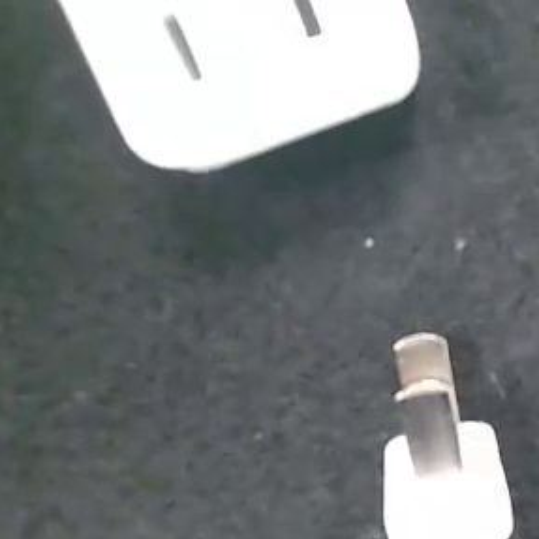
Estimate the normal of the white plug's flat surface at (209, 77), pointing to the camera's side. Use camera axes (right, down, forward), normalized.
x=-0.15, y=0.38, z=-0.91
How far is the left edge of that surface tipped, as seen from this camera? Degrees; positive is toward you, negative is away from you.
-12
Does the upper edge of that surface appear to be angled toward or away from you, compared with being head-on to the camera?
Toward.
